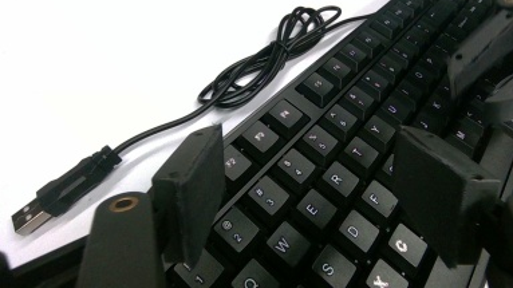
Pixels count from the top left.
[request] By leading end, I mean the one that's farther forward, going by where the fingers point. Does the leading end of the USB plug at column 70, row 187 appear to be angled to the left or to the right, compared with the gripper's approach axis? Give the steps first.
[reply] Ends: right column 115, row 152; left column 14, row 230
Axis, left to right (right, down, forward): (0.67, -0.67, 0.33)
Fingers: (0.09, -0.36, 0.93)
Result: Right.
